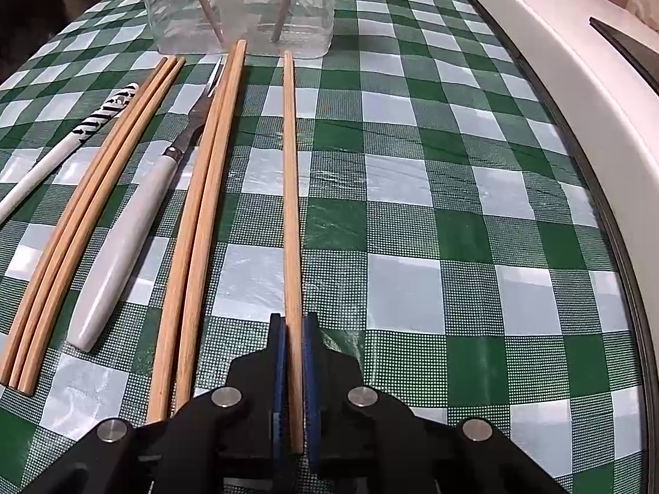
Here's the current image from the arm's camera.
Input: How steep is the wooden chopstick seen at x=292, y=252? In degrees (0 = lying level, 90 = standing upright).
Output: 1 degree.
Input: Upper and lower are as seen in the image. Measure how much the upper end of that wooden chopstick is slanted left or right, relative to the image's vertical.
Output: Left by 1 degree.
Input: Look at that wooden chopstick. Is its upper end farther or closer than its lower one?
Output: Farther.
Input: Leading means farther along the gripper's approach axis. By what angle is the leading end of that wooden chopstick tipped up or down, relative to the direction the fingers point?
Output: Up by 39 degrees.
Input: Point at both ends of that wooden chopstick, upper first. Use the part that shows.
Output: x=288, y=50 and x=296, y=452
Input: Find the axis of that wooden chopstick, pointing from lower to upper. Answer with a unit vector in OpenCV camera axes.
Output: x=-0.07, y=-0.83, z=0.56
